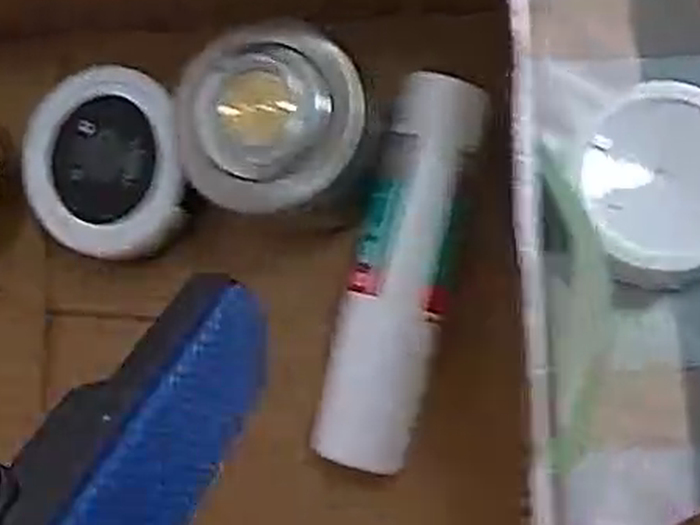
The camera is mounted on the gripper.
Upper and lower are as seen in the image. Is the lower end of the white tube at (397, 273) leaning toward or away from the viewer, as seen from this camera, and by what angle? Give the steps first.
Ends: lower (354, 471); upper (446, 75)
Axis, upper to lower (right, down, forward): [-0.25, 0.97, 0.01]
Result: Away by 1°
